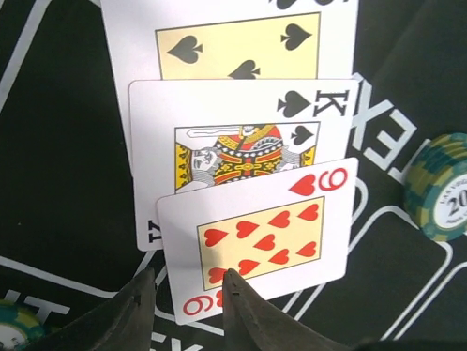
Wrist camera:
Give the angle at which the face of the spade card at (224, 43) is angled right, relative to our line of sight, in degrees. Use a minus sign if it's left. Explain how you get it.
Normal (right, down, forward): (0.38, 0.30, -0.88)
Result: 21

